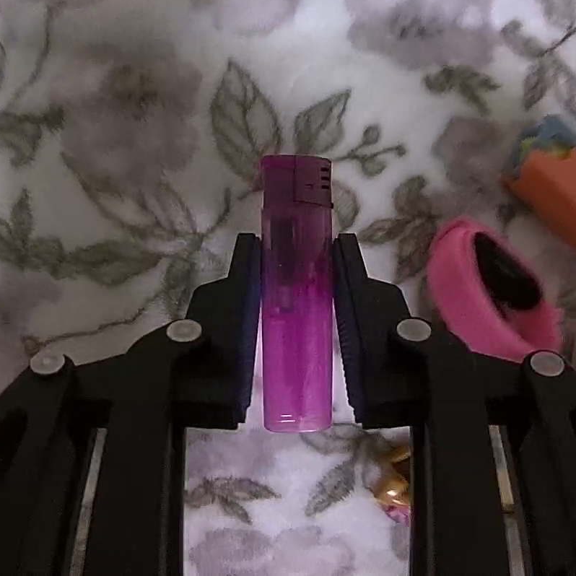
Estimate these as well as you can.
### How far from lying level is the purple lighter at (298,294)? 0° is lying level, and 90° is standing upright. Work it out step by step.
Ends: lower (294,431); upper (301,155)
Axis, upper to lower (right, down, forward): (-0.03, 1.00, 0.09)
Up: (0.08, 0.02, -1.00)
Result: 4°.

